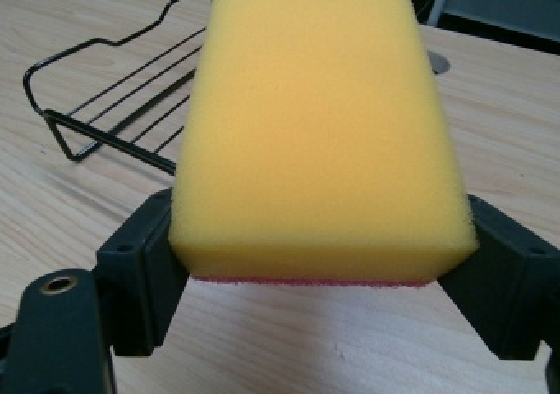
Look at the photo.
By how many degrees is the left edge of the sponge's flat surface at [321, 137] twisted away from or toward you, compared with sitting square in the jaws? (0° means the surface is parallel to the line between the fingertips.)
0°.

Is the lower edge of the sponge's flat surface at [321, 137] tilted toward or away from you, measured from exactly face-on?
Toward.

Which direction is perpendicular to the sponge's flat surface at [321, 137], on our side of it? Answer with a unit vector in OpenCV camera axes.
[0.00, -0.44, -0.90]

